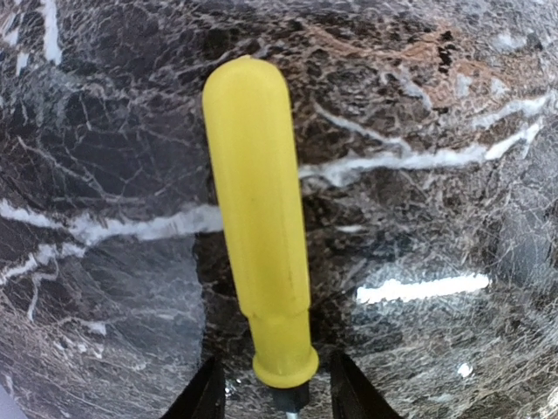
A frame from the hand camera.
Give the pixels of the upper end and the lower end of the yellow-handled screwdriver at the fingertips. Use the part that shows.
(243, 57) and (294, 418)
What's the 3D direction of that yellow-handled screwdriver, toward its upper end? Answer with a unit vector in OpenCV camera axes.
x=-0.11, y=-0.94, z=-0.32
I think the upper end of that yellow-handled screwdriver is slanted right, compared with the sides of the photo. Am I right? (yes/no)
no
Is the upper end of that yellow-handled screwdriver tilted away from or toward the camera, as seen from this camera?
toward the camera
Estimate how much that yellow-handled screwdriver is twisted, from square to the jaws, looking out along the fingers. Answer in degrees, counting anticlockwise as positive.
6
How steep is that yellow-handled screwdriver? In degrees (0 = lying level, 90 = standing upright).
1°
